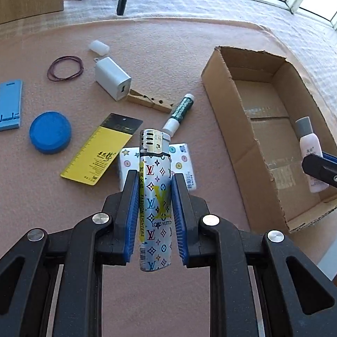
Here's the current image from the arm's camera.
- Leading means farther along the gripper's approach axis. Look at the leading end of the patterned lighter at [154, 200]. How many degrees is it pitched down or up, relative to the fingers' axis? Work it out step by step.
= Ends: upper [153, 129]; lower [156, 271]
Axis, lower to upper (right, down, forward): [-0.03, -1.00, 0.07]
Fingers: [-0.07, -0.47, 0.88]
Result: 58° up.
